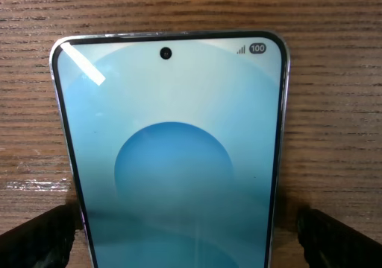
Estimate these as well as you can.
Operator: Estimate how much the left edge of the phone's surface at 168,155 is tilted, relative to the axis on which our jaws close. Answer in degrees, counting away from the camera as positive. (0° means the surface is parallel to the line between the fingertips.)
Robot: 1
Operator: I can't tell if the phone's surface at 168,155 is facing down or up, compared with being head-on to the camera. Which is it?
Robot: Down.
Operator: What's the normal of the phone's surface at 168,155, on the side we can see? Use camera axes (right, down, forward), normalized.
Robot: (-0.02, 0.32, -0.95)
